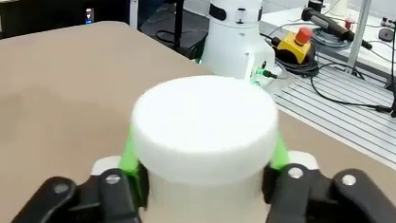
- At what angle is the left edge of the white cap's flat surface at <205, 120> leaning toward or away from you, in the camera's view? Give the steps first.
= Normal (right, down, forward): [-0.02, -0.82, -0.57]
Result: 1° away.
